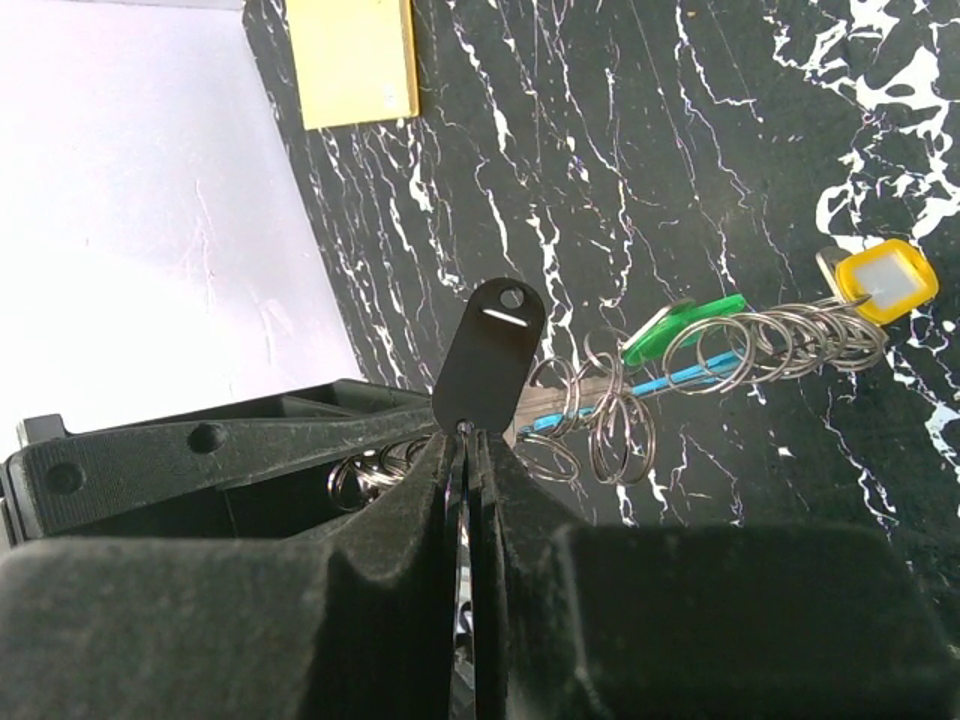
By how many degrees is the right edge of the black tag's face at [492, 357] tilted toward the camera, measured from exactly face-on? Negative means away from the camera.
1
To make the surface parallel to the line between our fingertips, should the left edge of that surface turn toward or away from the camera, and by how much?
turn it 3° toward the camera
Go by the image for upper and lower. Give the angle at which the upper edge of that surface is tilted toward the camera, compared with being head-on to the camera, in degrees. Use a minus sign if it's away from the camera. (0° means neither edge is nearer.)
-7
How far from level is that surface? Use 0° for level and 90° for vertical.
57°
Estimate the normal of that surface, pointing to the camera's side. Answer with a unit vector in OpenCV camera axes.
x=-0.03, y=-0.12, z=-0.99
